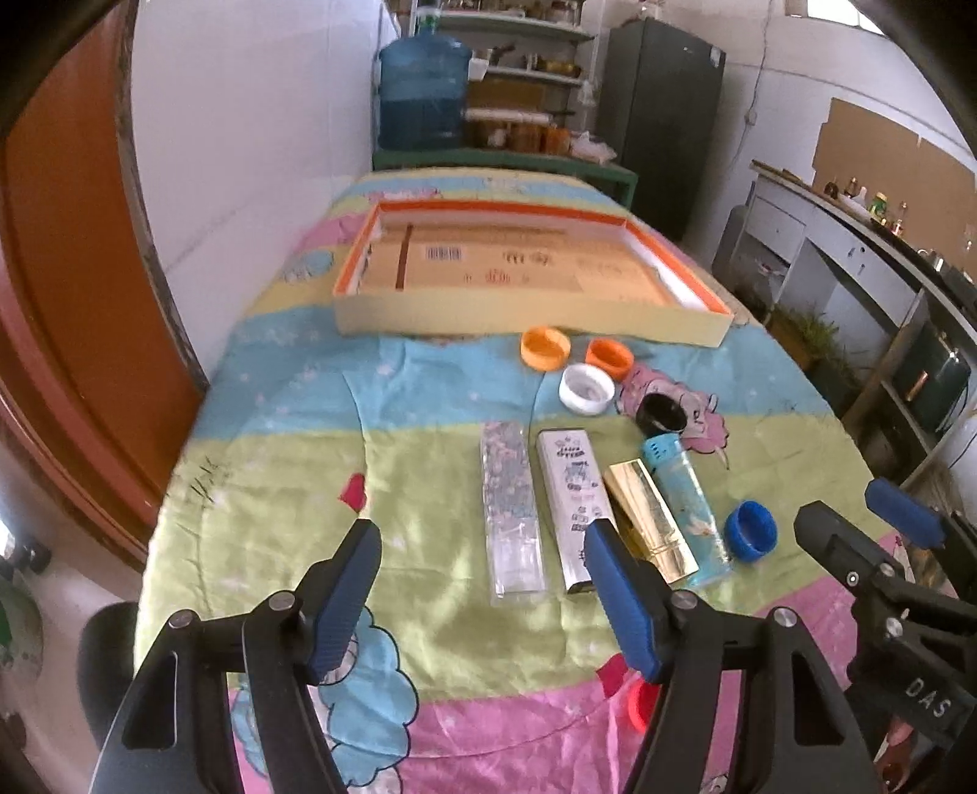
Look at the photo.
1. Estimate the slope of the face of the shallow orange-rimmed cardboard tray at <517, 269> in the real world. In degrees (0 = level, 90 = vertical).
2 degrees
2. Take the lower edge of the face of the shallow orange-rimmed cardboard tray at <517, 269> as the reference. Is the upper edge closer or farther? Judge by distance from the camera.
farther
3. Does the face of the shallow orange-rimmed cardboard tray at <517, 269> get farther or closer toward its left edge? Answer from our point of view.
closer
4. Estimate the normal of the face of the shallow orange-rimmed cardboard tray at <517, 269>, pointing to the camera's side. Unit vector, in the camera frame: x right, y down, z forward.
[0.10, -0.73, -0.67]
